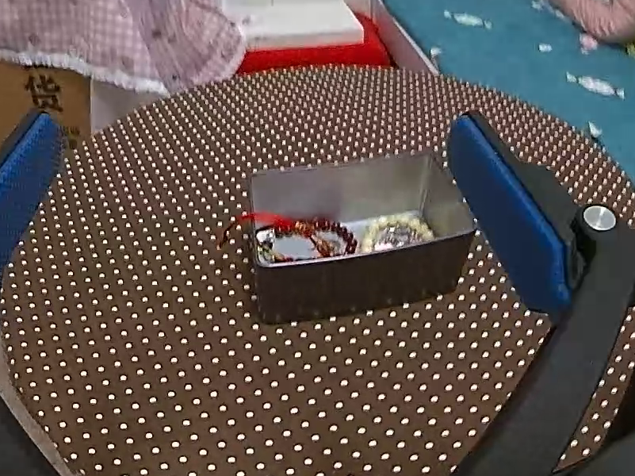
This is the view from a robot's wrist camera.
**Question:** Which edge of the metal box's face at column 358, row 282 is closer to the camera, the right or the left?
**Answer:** left

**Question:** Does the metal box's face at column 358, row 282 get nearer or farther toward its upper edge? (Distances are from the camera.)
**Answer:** nearer

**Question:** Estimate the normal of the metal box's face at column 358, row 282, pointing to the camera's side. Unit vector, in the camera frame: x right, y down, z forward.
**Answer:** x=0.16, y=0.73, z=-0.67

